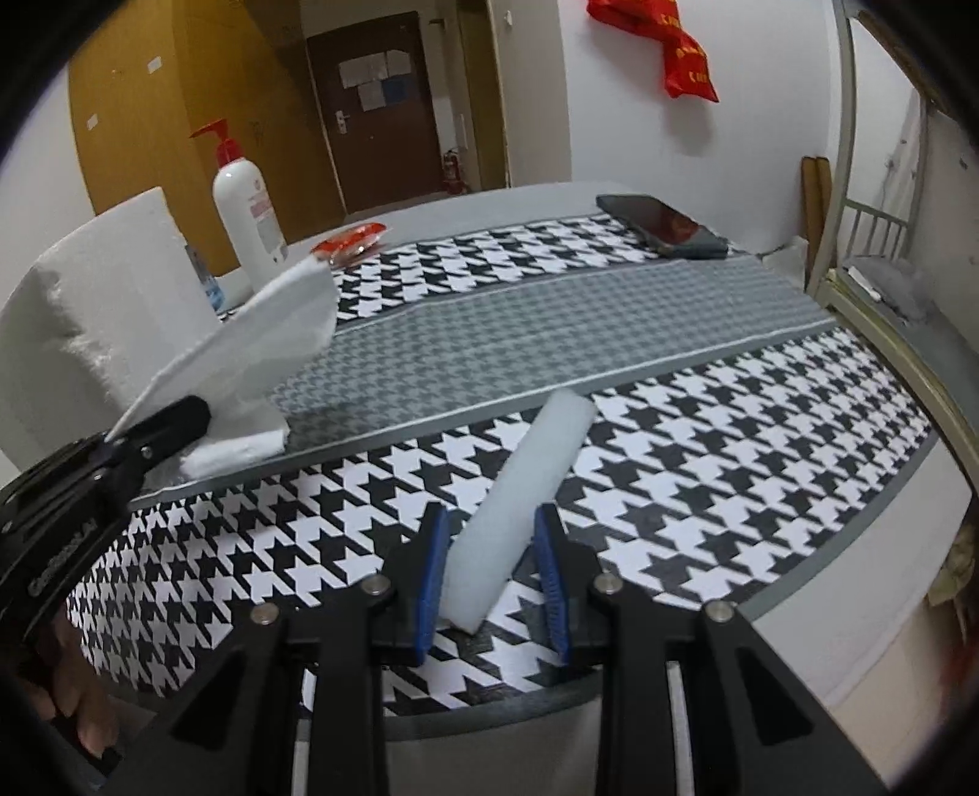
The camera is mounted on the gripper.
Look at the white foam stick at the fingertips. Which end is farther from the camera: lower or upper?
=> upper
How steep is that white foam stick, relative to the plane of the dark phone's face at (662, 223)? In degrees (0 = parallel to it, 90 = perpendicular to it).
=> 1°
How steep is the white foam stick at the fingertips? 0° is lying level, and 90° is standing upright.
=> 2°
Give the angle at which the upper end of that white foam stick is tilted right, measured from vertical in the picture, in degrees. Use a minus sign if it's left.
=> 31
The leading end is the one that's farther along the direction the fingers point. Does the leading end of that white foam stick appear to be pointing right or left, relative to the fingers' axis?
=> right
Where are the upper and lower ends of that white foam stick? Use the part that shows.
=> (578, 394) and (444, 619)
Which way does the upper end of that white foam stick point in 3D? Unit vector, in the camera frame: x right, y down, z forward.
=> [0.50, -0.67, 0.54]
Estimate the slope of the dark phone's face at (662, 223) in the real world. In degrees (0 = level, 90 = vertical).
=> 1°
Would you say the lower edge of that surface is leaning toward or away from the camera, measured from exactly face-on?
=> toward
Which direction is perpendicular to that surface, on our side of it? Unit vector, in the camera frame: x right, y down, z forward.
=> [-0.13, -0.69, -0.71]
